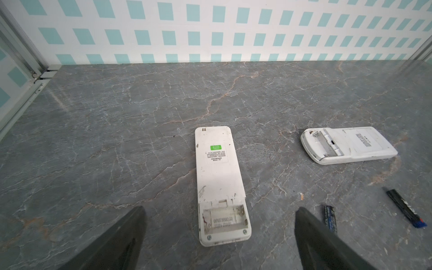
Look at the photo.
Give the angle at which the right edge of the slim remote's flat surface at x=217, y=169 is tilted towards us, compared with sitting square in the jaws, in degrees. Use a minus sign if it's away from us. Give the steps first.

Normal (right, down, forward): [0.10, -0.61, -0.78]
Line between the fingertips: [1.00, 0.00, -0.01]
Result: -6

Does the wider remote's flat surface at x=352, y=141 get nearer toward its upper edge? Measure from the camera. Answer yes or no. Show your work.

Normal (right, down, forward): [0.08, -0.62, -0.78]
Result: No.

